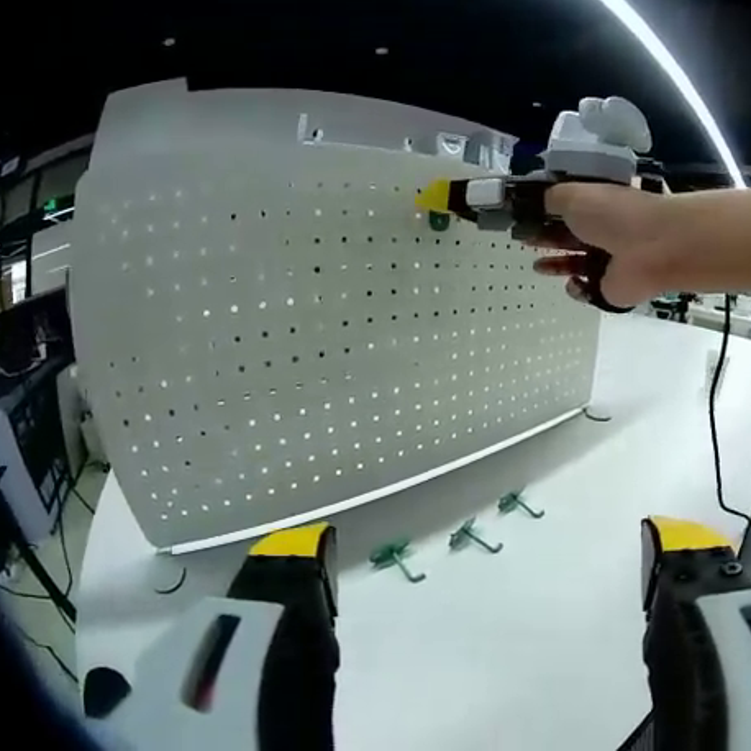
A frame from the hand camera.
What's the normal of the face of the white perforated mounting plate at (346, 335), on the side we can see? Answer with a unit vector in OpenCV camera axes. x=0.40, y=0.27, z=-0.87
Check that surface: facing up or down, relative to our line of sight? down
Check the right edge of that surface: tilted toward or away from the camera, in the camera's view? away
